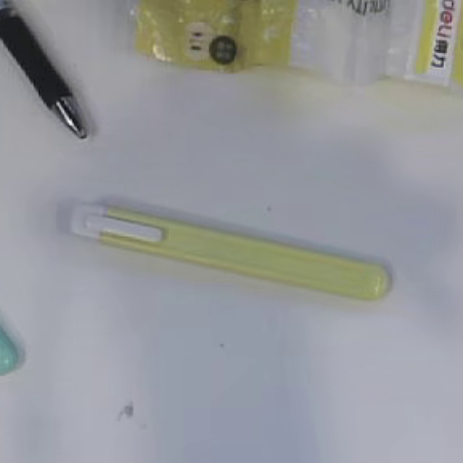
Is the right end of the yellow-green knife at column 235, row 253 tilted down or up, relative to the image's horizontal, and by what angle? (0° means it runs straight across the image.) 12° down
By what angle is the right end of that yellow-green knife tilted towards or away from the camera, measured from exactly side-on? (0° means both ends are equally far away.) 8° towards the camera
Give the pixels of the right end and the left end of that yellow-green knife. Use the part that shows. column 389, row 286 and column 72, row 218
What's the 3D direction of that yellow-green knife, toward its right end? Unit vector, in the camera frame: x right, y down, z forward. x=0.97, y=0.20, z=-0.15
